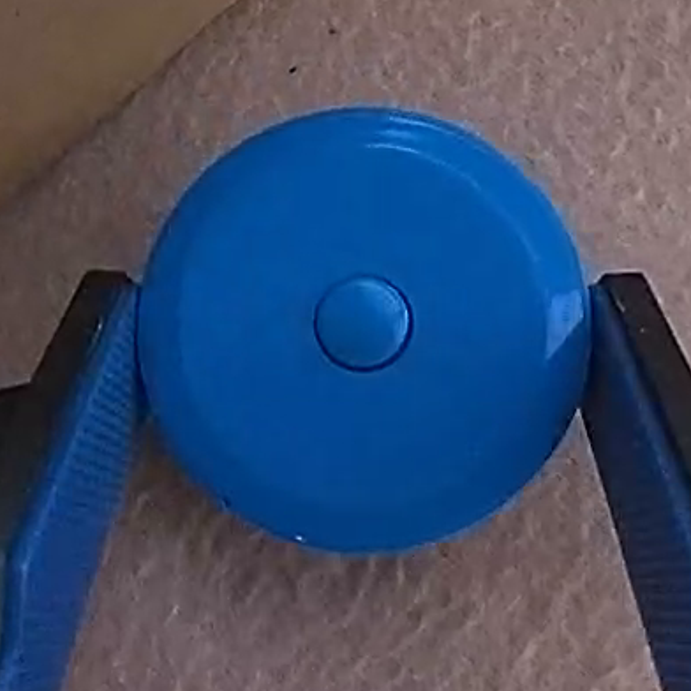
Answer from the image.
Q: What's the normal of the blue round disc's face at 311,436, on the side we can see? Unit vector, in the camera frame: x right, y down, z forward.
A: [-0.04, 0.05, -1.00]
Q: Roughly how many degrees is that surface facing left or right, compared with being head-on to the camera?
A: left by 4 degrees
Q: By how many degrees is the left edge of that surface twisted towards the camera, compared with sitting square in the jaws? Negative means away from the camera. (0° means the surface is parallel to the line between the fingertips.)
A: -2
